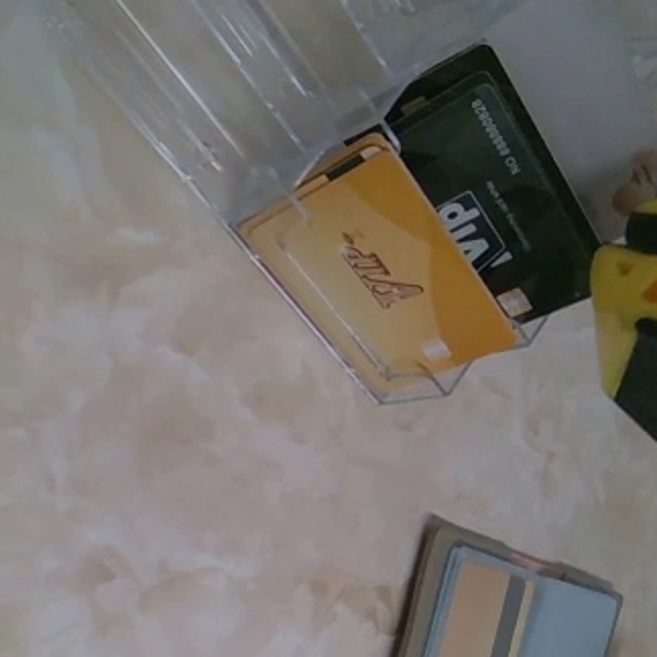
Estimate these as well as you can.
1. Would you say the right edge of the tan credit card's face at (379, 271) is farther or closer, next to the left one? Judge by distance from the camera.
Closer
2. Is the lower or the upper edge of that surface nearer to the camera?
Upper
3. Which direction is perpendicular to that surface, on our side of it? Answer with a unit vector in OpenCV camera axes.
[-0.23, 0.63, -0.74]
